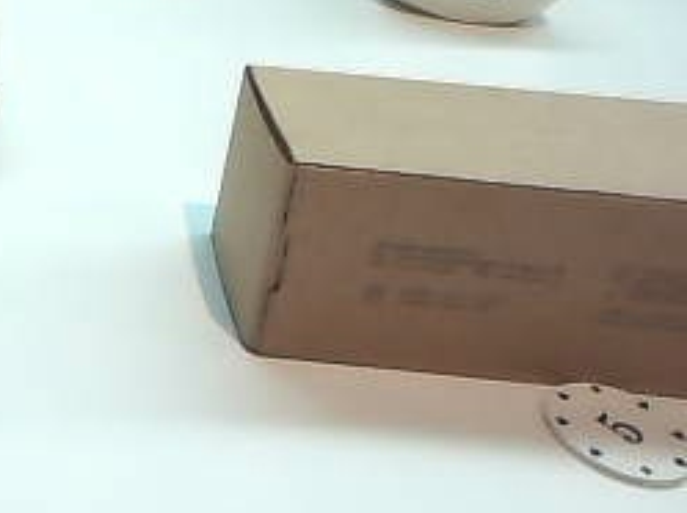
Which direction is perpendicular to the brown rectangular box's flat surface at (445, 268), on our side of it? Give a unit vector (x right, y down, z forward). x=0.26, y=0.53, z=-0.81
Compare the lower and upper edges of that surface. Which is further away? The lower edge.
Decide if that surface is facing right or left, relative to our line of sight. Right.
